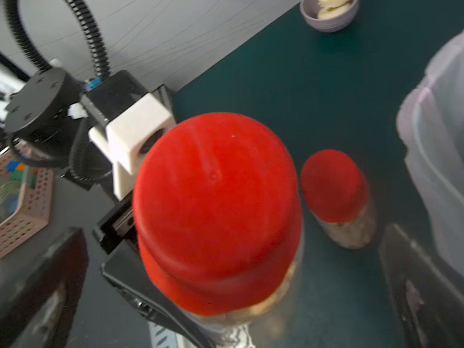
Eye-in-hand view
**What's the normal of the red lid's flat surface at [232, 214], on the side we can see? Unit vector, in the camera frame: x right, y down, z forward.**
(-0.07, -0.39, -0.92)

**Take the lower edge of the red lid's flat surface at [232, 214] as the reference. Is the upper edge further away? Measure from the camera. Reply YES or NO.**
YES

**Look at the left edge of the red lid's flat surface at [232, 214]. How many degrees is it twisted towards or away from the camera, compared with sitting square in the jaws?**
4 degrees away from the camera

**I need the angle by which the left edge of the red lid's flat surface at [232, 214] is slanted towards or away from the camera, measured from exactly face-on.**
4 degrees away from the camera

